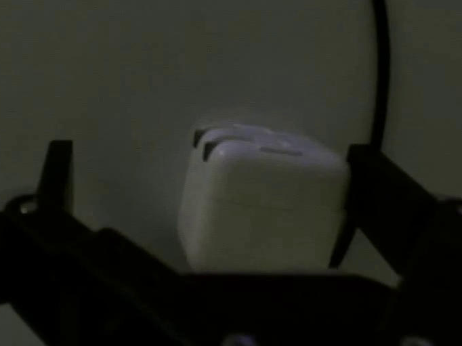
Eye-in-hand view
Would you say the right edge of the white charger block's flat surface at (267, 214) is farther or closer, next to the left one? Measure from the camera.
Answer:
farther
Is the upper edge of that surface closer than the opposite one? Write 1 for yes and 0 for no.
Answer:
1
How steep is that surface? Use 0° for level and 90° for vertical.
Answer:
5°
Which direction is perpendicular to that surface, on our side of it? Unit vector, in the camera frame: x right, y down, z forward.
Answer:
x=0.20, y=0.36, z=-0.91
